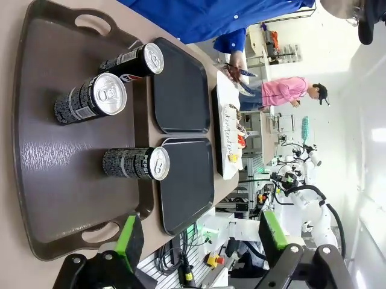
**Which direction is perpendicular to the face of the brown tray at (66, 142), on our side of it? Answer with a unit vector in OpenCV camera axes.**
x=0.89, y=-0.05, z=-0.45

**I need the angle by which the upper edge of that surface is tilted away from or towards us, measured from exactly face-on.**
away by 4 degrees

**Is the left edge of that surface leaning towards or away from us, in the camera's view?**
towards

